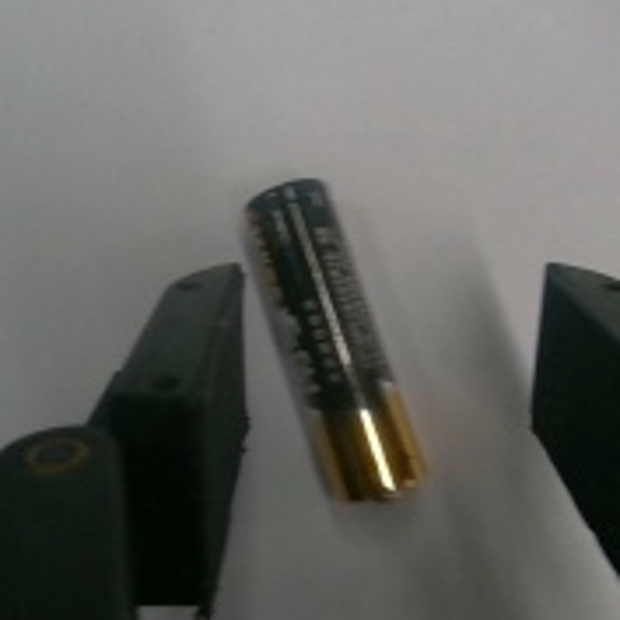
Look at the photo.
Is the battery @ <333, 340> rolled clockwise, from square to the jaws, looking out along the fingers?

nope

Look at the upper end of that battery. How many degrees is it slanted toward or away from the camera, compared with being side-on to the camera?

4° away

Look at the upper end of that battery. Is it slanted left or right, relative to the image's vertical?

left

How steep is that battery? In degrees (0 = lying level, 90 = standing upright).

1°

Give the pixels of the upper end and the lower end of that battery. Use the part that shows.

<277, 186> and <389, 499>

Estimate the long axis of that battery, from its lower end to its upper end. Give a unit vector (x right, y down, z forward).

x=-0.33, y=-0.93, z=0.12

